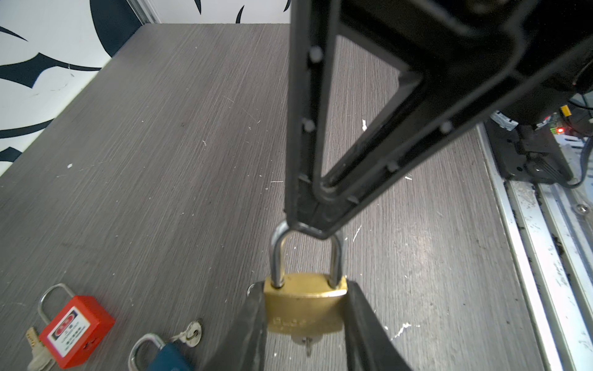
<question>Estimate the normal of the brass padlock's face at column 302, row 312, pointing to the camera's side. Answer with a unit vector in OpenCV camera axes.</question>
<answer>[-0.11, 0.29, -0.95]</answer>
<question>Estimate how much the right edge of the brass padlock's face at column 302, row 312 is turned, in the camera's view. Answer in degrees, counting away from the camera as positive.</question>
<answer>-7</answer>
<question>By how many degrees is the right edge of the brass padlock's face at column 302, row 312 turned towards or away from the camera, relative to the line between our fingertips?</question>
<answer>5° towards</answer>
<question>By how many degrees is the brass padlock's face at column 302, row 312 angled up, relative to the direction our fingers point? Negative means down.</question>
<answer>12</answer>
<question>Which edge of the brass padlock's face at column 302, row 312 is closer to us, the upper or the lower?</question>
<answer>upper</answer>
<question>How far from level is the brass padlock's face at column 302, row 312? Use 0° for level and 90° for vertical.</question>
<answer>45°</answer>
